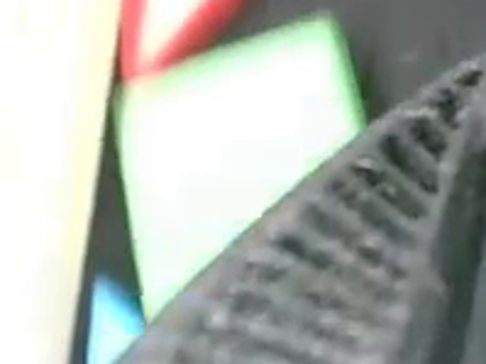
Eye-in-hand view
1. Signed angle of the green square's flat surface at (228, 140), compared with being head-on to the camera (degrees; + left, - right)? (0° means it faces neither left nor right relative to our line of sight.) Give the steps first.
Normal (right, down, forward): (-0.33, -0.21, -0.92)
Result: 20
